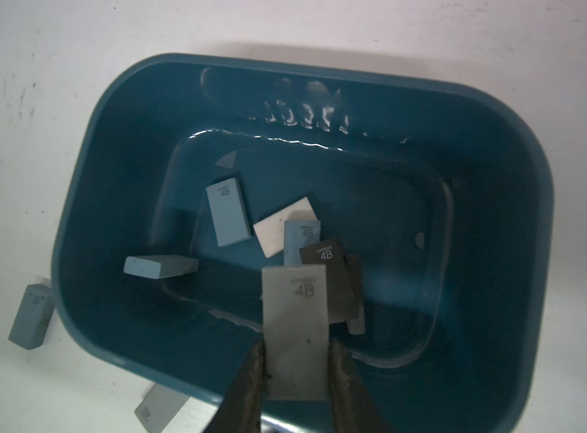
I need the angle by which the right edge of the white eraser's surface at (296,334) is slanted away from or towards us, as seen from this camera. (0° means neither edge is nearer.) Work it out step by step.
Normal (right, down, forward): (-0.03, -0.14, -0.99)
Result: towards by 1°
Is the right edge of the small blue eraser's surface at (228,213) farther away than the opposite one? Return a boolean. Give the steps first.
Normal (right, down, forward): (-0.13, -0.14, -0.98)
Result: false
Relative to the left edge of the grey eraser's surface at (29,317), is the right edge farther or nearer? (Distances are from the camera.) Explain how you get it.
Normal (right, down, forward): (-0.10, -0.13, -0.99)
Result: nearer
